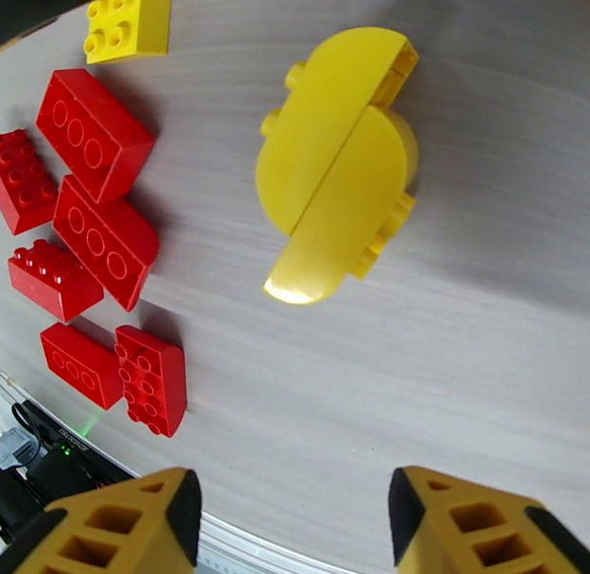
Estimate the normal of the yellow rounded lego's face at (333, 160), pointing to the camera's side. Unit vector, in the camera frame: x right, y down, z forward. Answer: (-0.39, 0.39, -0.83)
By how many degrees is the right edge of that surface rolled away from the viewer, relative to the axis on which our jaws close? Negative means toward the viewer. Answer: -22
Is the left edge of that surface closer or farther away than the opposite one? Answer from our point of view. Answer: farther away
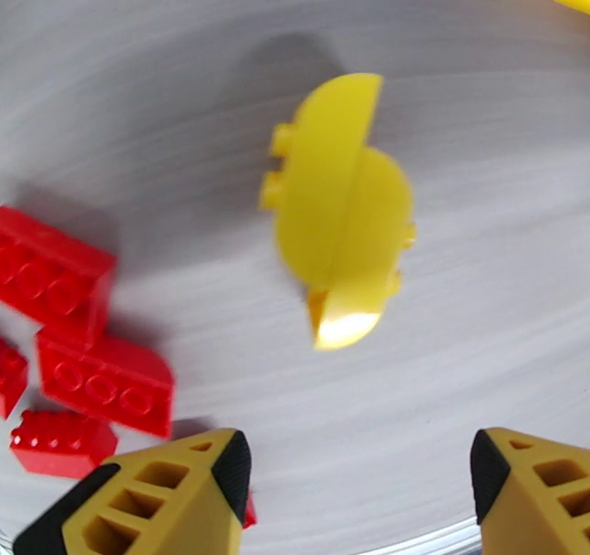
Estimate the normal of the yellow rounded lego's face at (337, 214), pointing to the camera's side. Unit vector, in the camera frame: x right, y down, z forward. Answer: (0.08, 0.37, -0.93)
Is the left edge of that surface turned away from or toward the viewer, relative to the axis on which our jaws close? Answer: toward
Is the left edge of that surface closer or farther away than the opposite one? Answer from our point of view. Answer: closer
